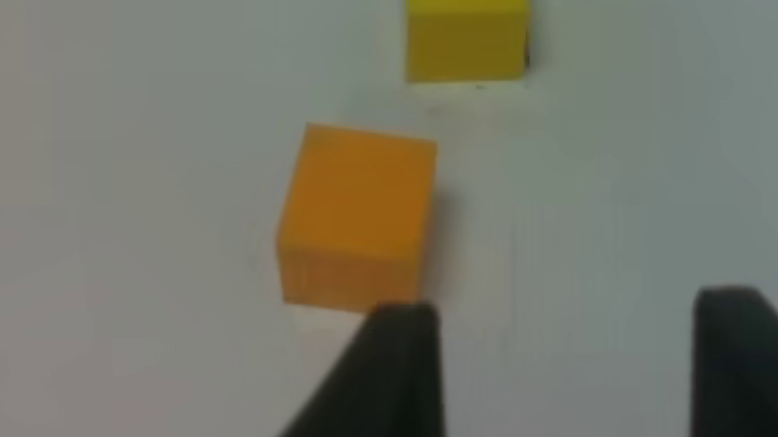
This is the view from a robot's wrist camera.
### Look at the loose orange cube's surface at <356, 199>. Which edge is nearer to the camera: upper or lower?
lower

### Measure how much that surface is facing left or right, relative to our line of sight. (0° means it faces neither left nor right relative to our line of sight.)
2° left

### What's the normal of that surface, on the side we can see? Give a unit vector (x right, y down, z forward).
(-0.01, -0.50, -0.86)

